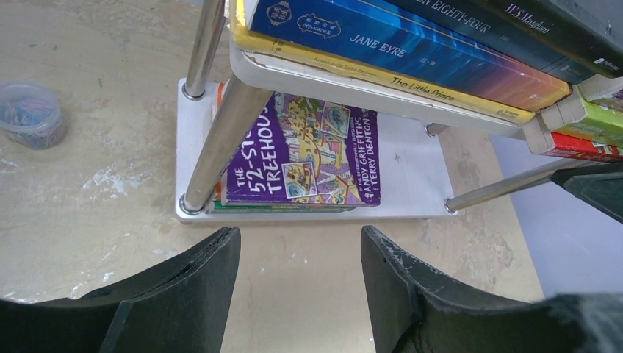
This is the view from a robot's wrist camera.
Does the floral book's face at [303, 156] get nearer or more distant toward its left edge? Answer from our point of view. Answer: Nearer.
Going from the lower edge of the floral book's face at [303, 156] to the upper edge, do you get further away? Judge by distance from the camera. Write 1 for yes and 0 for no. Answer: 1
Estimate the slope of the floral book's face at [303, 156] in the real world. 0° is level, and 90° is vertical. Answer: 8 degrees.
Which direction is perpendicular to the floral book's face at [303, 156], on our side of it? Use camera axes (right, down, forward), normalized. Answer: (0.47, -0.20, -0.86)
